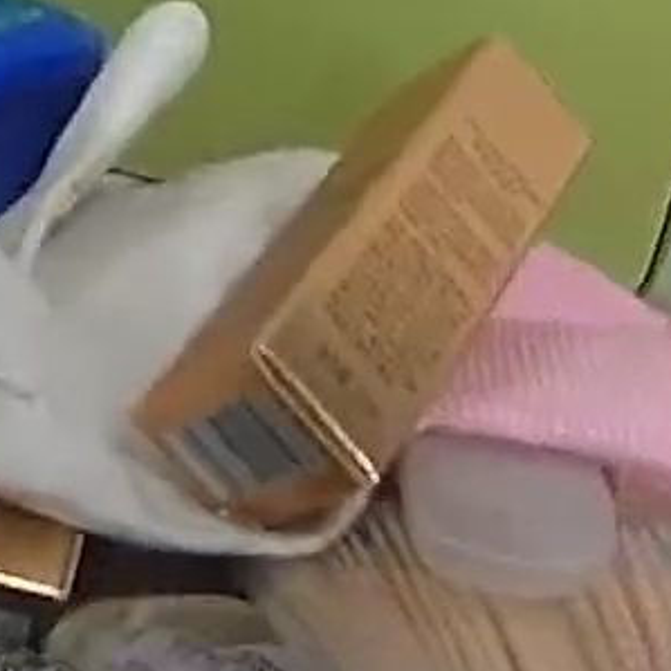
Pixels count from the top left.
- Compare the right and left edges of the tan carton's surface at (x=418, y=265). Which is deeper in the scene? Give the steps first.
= Normal (right, down, forward): (0.58, -0.32, -0.75)
Result: right
